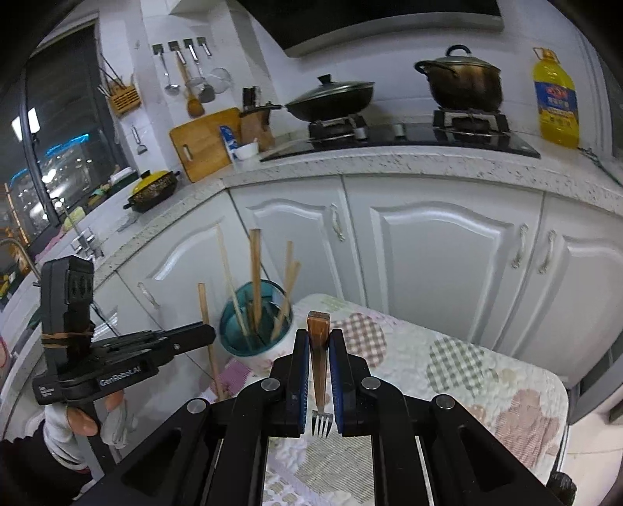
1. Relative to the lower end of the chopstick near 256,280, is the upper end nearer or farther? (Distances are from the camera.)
nearer
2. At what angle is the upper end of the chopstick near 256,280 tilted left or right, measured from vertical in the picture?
left by 1°
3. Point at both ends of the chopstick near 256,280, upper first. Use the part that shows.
255,228 and 258,332
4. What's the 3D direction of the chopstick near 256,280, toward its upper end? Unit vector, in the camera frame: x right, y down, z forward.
[0.02, -0.99, -0.11]
